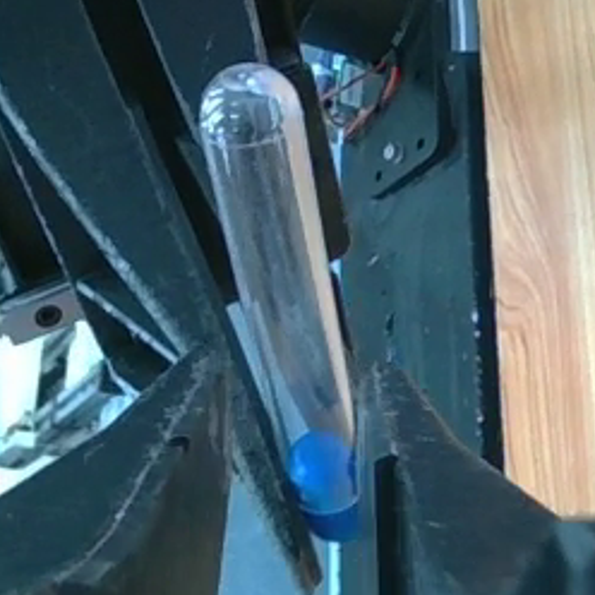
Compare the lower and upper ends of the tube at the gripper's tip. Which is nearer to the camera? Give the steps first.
Ends: upper (244, 64); lower (340, 541)
Axis, lower to upper (right, down, forward): x=-0.14, y=-0.69, z=-0.71
Result: upper
